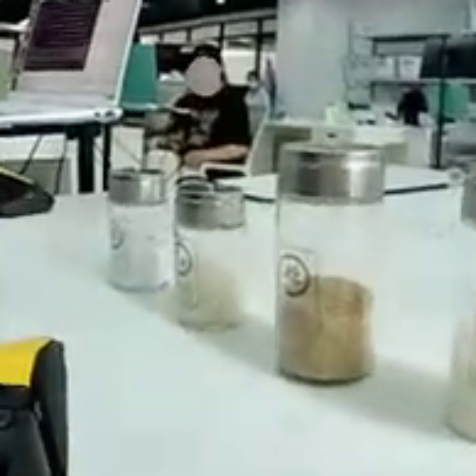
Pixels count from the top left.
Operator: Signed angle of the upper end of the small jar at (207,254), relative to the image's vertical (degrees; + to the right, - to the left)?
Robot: 0
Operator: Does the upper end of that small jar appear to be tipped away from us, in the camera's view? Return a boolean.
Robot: false
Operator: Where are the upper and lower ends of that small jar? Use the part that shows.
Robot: (207,180) and (208,327)
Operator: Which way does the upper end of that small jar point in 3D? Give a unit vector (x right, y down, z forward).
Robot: [0.02, -0.97, -0.23]
